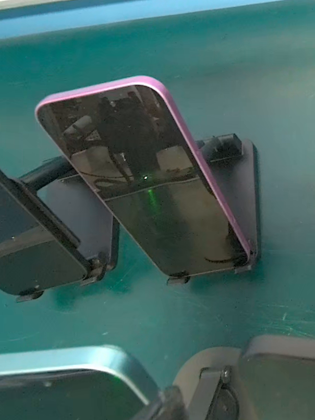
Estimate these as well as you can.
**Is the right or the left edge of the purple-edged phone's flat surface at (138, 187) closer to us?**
the right edge

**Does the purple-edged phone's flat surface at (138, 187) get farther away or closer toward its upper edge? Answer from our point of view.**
closer

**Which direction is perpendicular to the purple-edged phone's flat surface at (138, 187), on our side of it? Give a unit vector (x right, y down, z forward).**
(-0.28, 0.66, -0.70)

